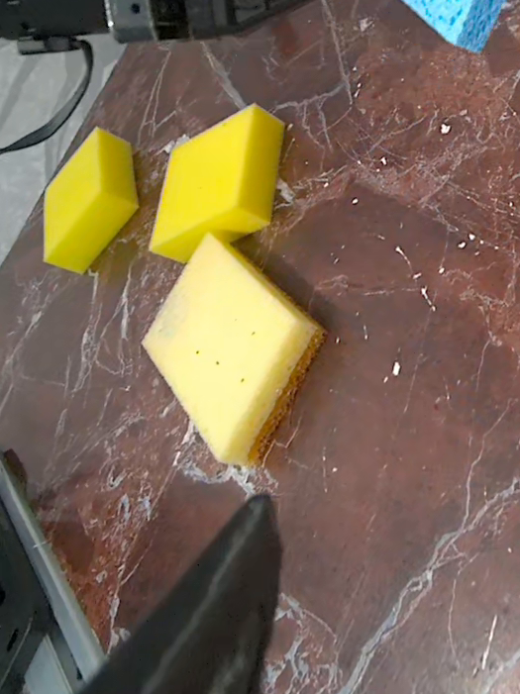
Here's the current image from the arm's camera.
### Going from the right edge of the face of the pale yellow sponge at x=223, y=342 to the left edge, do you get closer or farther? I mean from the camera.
Farther

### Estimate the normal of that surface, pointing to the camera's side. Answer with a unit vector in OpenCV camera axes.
x=-0.76, y=-0.26, z=-0.59

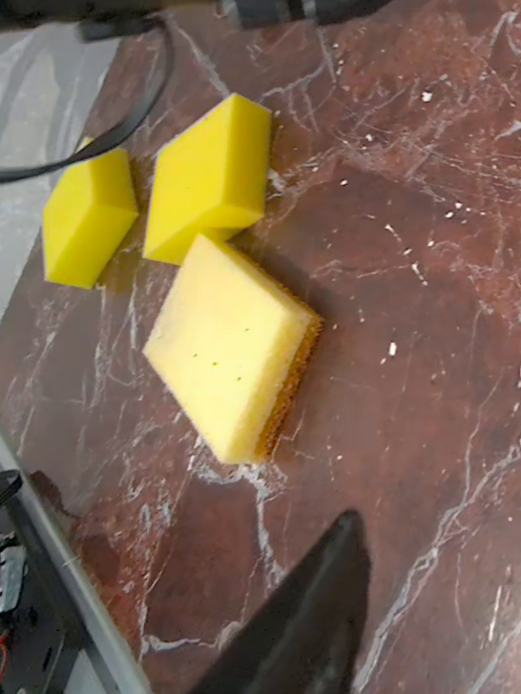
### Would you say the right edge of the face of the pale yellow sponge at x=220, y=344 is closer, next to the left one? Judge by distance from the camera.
Yes

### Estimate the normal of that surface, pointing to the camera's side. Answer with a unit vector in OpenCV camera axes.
x=-0.84, y=-0.17, z=-0.52

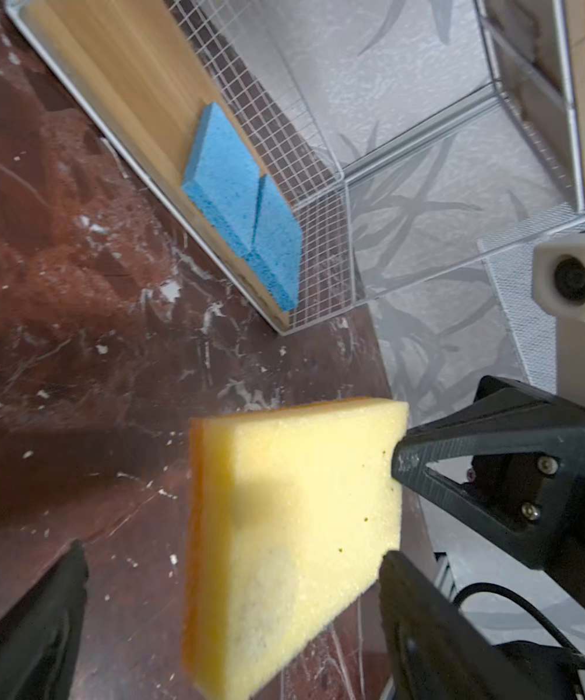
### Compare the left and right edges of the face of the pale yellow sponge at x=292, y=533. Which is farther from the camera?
The right edge

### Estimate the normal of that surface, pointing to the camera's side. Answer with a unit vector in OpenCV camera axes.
x=0.80, y=0.01, z=-0.59

